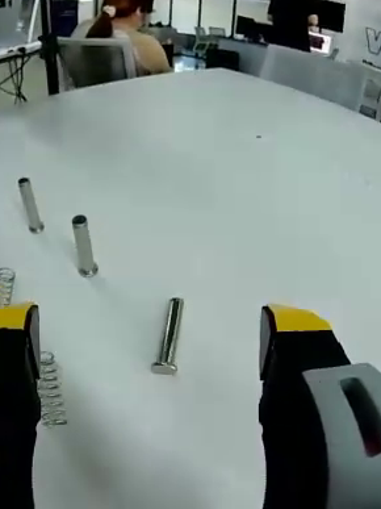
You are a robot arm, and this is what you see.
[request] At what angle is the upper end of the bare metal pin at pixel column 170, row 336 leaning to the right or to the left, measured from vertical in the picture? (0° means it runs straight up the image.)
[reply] 9° to the right.
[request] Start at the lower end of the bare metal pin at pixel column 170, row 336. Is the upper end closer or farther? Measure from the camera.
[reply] Farther.
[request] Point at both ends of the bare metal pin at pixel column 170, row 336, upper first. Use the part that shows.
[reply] column 176, row 297 and column 163, row 375
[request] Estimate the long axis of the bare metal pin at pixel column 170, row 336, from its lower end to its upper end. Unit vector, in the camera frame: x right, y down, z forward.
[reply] [0.06, -0.69, 0.72]
